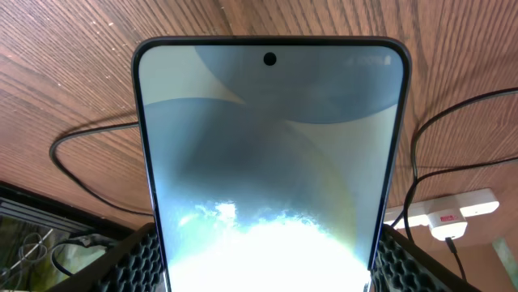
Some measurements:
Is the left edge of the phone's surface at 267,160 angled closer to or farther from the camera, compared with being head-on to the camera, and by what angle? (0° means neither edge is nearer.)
1 degree closer.
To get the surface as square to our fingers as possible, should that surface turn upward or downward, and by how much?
Turn it 2 degrees down.
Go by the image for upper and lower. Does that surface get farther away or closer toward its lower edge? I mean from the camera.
Farther away.
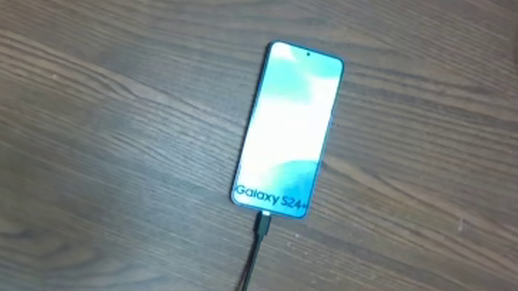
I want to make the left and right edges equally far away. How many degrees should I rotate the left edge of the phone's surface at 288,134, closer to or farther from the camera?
Turn it 20 degrees farther from the camera.
